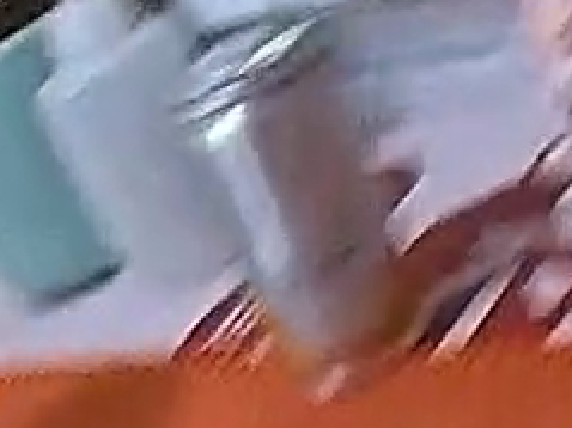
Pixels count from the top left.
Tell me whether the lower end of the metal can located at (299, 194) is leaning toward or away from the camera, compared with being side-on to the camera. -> away
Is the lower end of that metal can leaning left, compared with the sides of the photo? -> no
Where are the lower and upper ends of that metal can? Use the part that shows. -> (357, 359) and (247, 28)
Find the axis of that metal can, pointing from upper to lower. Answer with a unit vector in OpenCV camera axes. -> x=0.35, y=0.90, z=0.25
